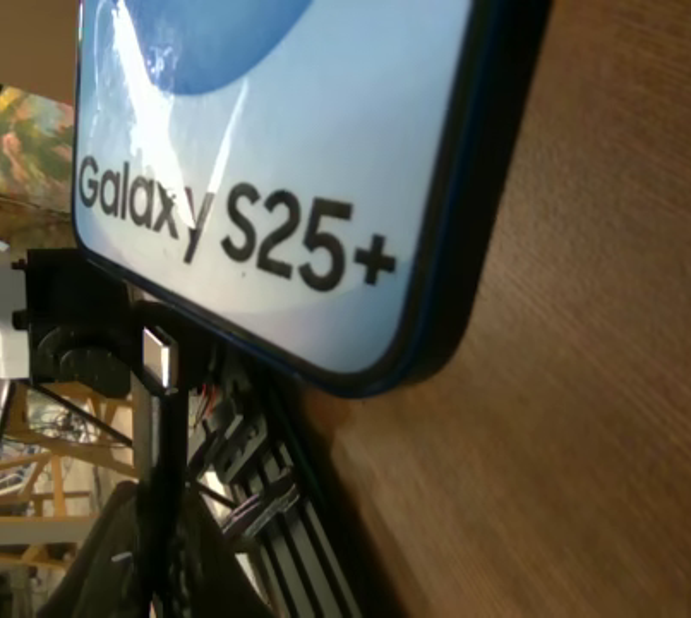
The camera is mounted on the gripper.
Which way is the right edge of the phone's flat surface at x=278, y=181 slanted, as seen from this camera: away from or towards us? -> towards
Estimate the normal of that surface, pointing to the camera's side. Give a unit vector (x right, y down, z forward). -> x=-0.63, y=0.06, z=-0.78
